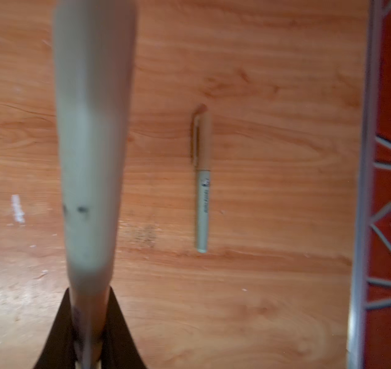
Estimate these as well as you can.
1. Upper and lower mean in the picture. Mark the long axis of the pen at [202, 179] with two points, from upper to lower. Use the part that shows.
[202, 105] and [202, 252]
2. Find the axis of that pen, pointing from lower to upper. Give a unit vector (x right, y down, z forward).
(0.01, -1.00, 0.02)
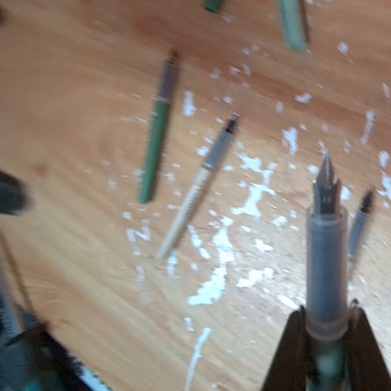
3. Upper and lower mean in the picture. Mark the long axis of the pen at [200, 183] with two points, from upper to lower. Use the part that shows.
[237, 114] and [159, 261]
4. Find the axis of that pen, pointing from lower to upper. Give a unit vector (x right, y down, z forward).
(0.42, -0.81, -0.41)
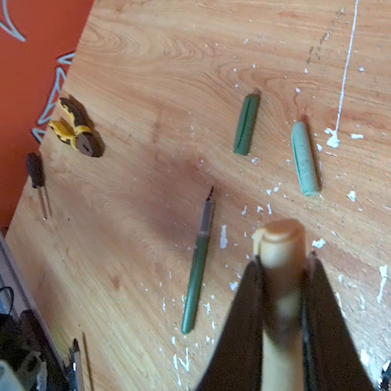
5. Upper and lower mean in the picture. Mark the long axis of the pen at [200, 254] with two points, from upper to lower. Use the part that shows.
[213, 186] and [185, 333]
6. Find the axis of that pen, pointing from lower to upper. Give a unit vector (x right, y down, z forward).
(0.17, -0.98, -0.08)
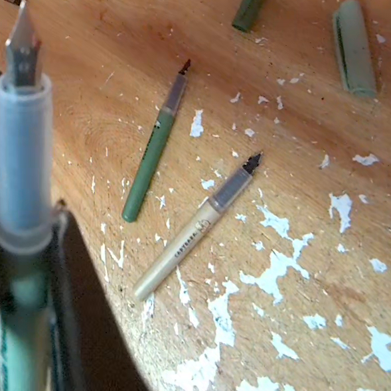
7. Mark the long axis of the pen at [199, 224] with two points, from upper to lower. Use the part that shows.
[261, 154] and [135, 297]
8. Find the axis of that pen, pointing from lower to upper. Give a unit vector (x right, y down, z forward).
(0.68, -0.71, -0.20)
